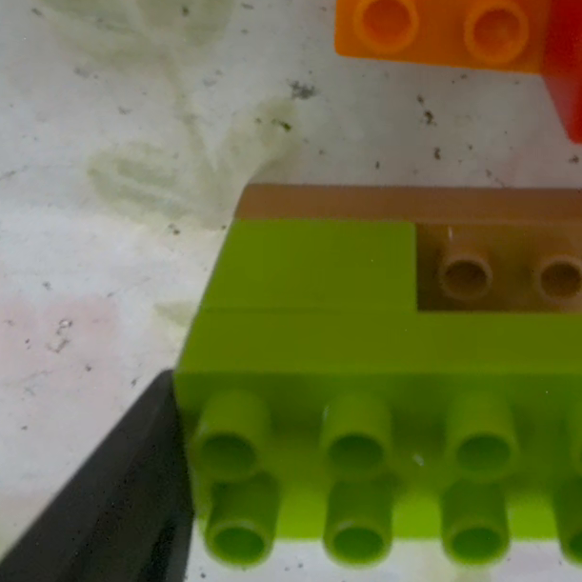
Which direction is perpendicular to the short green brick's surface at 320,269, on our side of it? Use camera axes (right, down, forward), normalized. x=-0.08, y=-0.75, z=-0.66
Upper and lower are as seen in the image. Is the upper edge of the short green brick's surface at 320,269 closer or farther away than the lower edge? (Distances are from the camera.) farther away
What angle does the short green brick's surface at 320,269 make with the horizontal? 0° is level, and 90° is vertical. 90 degrees
